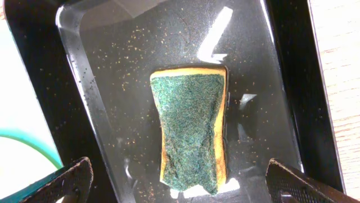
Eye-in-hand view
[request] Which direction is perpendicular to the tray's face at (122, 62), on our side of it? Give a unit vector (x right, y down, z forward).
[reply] (-0.16, 0.17, -0.97)
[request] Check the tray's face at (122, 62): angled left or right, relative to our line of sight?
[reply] left
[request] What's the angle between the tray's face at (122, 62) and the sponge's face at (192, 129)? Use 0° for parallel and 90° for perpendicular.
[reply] 5 degrees
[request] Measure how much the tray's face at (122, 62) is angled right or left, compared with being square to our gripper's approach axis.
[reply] 10 degrees left
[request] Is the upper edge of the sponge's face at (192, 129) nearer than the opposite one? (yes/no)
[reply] yes
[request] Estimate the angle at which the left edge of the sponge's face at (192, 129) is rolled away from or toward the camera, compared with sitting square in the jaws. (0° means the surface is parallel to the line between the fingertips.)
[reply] 5 degrees away
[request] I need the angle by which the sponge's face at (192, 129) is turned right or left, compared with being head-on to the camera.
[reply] 1 degree left
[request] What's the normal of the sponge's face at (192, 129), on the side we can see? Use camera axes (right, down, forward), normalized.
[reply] (-0.08, 0.21, -0.98)
